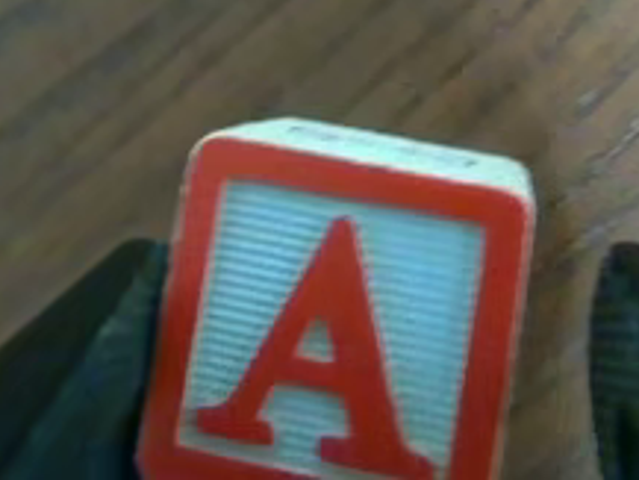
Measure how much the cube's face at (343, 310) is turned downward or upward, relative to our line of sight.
13 deg downward
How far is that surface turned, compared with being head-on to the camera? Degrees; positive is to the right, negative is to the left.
-7
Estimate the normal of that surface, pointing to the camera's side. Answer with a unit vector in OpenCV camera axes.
[-0.14, 0.16, -0.98]
